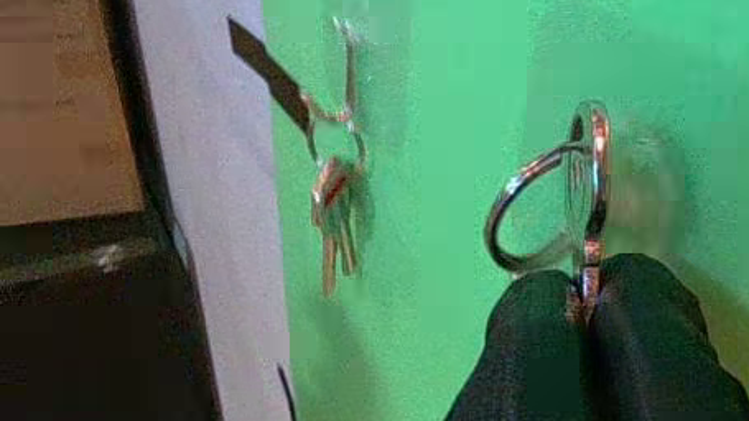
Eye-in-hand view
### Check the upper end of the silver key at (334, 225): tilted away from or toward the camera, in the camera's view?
toward the camera

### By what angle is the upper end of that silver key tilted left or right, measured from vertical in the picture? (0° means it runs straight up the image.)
4 deg left

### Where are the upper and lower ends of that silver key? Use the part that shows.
(330, 157) and (339, 294)

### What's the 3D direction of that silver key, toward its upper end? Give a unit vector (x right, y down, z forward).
(-0.01, -0.72, -0.70)

